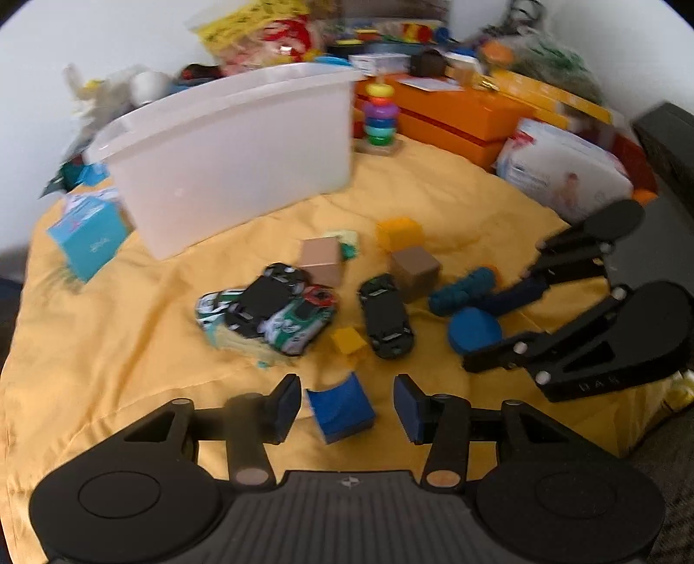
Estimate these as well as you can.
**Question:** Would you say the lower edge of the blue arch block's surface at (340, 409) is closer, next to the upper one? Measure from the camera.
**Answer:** Yep

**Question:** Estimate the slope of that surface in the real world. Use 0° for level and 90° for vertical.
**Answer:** 6°

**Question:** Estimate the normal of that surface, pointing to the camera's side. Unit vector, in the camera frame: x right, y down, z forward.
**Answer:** x=-0.13, y=-0.70, z=-0.70

